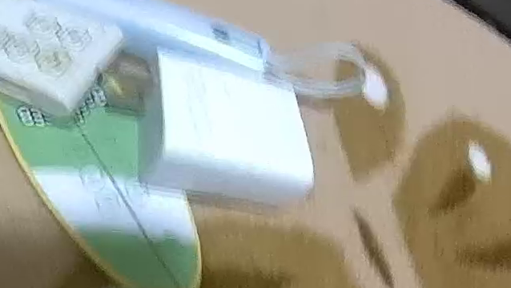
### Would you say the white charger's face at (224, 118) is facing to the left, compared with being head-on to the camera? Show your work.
Normal (right, down, forward): x=0.48, y=-0.53, z=-0.70
Result: no

